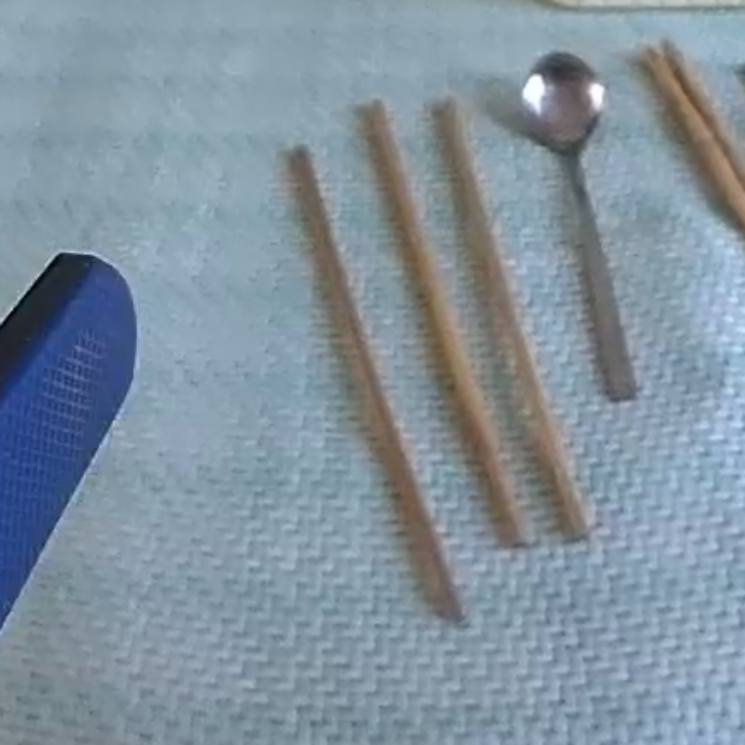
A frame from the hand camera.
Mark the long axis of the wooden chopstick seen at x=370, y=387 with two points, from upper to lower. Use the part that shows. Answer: x=295, y=147 and x=456, y=622
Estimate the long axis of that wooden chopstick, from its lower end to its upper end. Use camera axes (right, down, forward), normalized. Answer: (-0.24, -0.75, 0.62)
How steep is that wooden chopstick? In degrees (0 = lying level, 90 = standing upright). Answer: 1 degree
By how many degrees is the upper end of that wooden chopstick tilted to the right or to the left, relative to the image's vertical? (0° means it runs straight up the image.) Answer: 19 degrees left
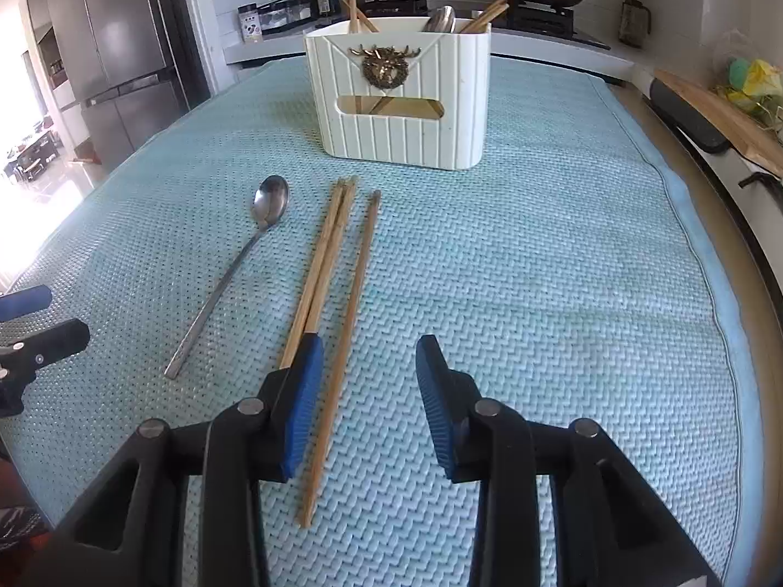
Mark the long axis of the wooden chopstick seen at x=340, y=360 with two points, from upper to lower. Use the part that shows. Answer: x=378, y=190 and x=304, y=527
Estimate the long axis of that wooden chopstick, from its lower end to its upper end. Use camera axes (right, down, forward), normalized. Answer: (0.11, -0.79, 0.60)
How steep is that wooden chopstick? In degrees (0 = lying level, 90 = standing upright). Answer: 0 degrees
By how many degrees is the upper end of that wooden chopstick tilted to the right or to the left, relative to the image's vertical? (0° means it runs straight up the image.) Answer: 12 degrees right
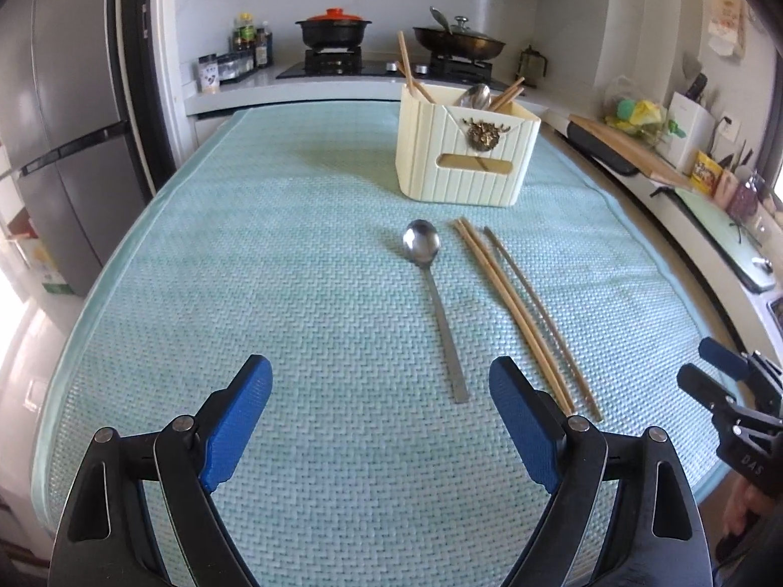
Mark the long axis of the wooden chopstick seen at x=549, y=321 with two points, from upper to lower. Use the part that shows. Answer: x=486, y=226 and x=600, y=421
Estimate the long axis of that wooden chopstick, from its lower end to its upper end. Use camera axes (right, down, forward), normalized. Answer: (-0.23, -0.74, 0.63)
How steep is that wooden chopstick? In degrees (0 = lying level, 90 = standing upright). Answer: 0 degrees
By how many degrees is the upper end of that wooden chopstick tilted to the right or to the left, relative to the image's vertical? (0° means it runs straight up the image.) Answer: 30 degrees left
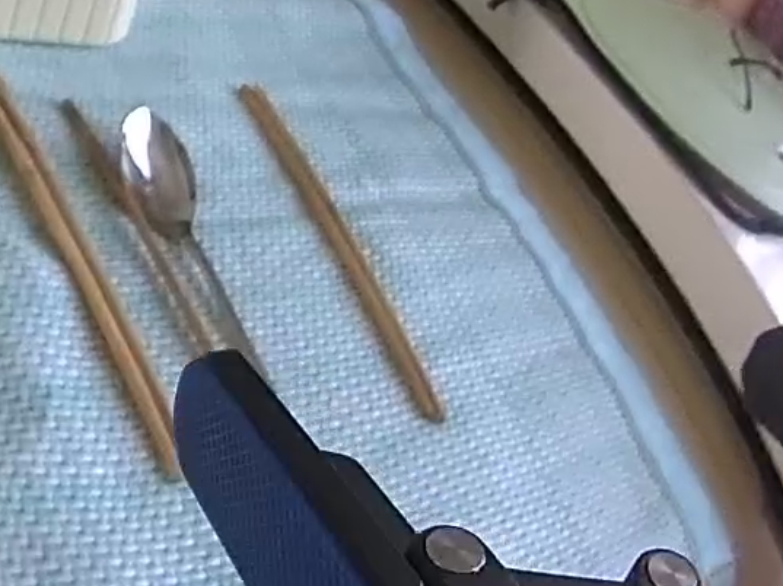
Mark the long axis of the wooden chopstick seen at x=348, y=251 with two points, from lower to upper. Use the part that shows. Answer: x=438, y=425 and x=245, y=83
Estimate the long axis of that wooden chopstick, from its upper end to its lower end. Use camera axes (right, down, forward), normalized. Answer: (0.47, 0.76, -0.45)
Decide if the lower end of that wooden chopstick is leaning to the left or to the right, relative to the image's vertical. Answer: right
